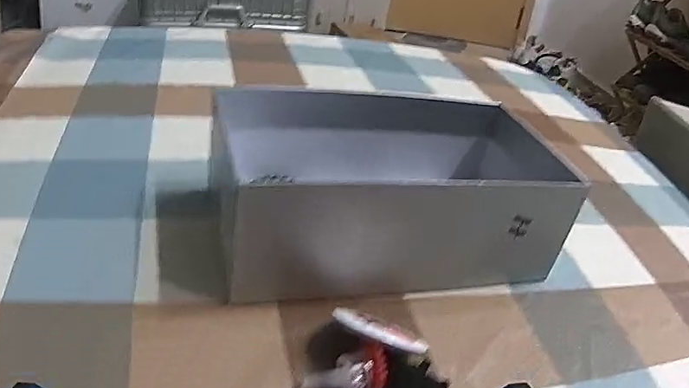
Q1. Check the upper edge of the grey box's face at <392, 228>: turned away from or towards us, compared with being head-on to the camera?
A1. towards

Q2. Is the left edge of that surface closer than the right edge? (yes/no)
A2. yes

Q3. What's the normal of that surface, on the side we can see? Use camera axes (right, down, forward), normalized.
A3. (0.29, 0.56, -0.78)

